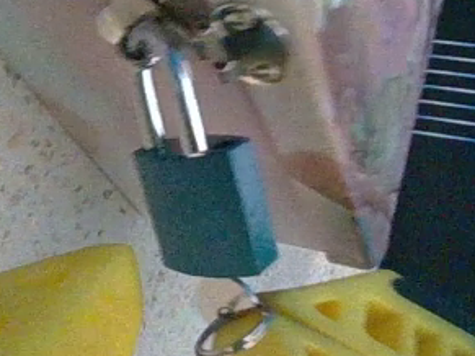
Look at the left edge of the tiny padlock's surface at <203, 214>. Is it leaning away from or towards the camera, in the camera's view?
Away from the camera.

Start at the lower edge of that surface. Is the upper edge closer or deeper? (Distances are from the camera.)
Closer.

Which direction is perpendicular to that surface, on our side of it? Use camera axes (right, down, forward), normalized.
(-0.46, 0.32, -0.83)

